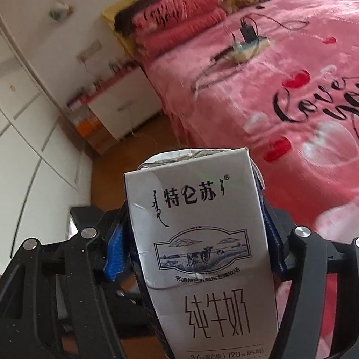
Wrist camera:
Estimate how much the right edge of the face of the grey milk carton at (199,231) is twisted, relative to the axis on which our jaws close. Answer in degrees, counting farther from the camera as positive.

-5

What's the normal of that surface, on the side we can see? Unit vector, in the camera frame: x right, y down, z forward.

(-0.17, -0.14, -0.98)

